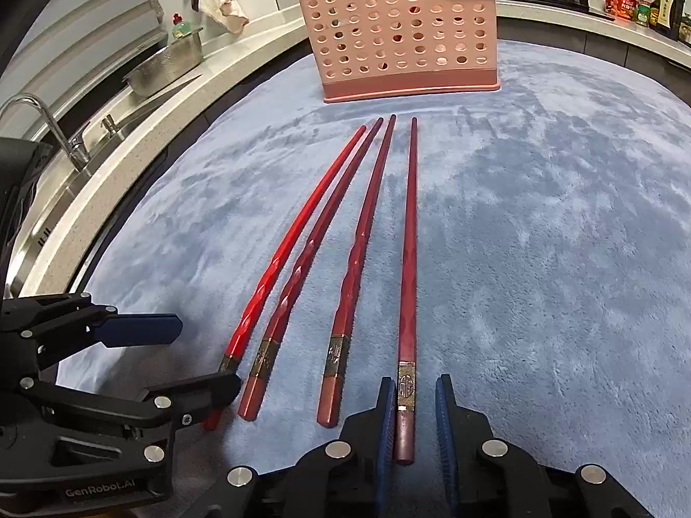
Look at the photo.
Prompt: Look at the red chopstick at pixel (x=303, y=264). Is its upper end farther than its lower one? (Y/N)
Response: Y

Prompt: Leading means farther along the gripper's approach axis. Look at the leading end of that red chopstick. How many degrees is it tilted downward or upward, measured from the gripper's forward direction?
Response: Up by 46 deg.

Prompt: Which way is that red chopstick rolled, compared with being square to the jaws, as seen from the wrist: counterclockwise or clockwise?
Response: CW.

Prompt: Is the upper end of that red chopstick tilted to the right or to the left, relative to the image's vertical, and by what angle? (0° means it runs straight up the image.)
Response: Right by 24 deg.

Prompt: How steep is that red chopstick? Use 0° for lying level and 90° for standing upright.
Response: 1 deg.

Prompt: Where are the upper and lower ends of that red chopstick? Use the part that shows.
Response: (x=381, y=118) and (x=245, y=419)

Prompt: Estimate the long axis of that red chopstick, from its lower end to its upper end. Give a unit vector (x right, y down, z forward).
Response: [0.30, -0.78, 0.55]

